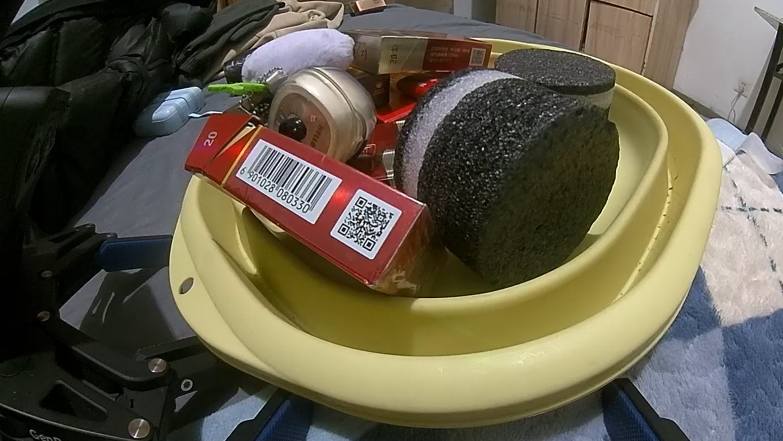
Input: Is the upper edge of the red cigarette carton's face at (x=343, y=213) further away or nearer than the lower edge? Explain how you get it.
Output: Normal (right, down, forward): [-0.16, -0.29, -0.94]
Result: further away
